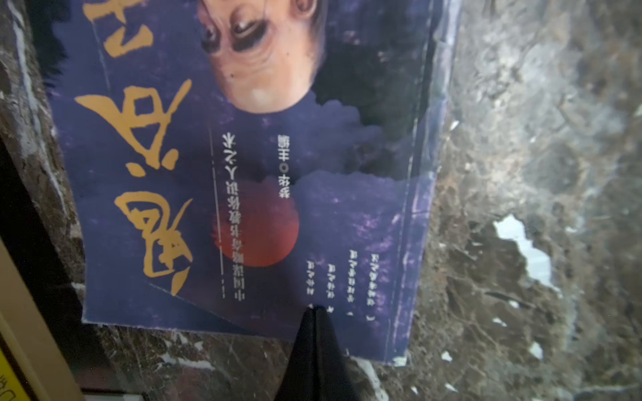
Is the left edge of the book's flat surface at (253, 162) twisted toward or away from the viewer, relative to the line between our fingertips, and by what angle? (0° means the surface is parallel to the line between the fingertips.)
Away from the viewer by 11 degrees.
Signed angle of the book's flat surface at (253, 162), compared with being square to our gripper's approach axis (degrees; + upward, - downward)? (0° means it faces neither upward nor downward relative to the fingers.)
12
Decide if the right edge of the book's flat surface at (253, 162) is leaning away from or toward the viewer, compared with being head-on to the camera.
Toward the viewer.
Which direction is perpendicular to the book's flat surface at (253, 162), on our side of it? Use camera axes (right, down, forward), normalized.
x=-0.17, y=0.27, z=-0.95
